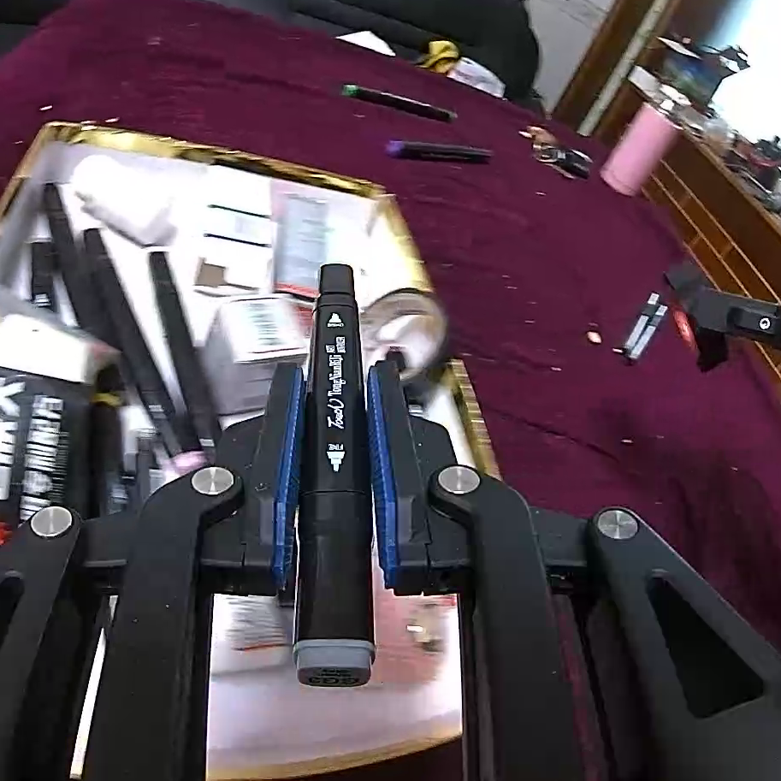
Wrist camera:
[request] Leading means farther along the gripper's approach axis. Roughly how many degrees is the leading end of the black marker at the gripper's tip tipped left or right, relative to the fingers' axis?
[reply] 1° right
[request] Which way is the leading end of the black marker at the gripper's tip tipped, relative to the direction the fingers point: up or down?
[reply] Up
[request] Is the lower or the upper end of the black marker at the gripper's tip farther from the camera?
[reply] The upper end
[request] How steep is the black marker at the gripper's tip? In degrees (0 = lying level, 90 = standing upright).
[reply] 5°
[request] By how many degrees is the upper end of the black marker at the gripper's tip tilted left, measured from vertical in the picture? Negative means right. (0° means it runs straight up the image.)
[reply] 0
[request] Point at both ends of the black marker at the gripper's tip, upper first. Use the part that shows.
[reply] 337,264 and 335,686
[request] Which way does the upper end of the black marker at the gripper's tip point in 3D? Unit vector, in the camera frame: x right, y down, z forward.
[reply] (-0.07, -0.77, 0.64)
